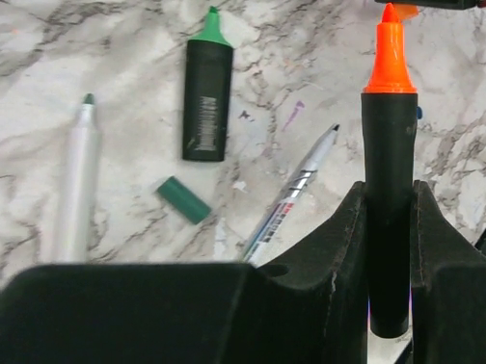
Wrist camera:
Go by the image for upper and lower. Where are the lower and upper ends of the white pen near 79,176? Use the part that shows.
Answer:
67,263 and 91,94
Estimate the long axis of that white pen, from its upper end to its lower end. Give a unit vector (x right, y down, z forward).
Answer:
(-0.04, 1.00, -0.08)
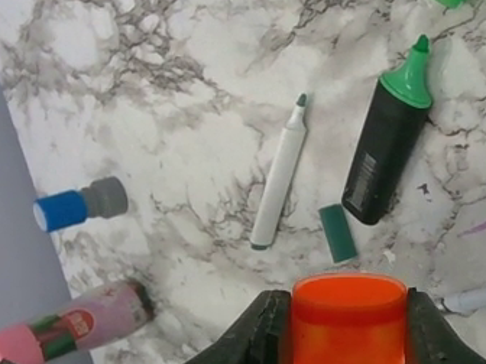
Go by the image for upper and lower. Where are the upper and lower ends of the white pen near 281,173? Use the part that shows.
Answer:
305,94 and 258,250
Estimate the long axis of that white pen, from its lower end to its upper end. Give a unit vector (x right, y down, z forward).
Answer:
(0.20, -0.77, -0.60)
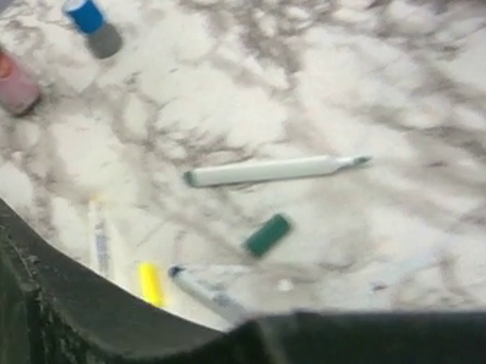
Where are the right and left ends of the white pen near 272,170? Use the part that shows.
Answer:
371,161 and 184,178
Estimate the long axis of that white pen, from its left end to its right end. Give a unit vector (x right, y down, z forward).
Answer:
(0.95, -0.11, -0.28)
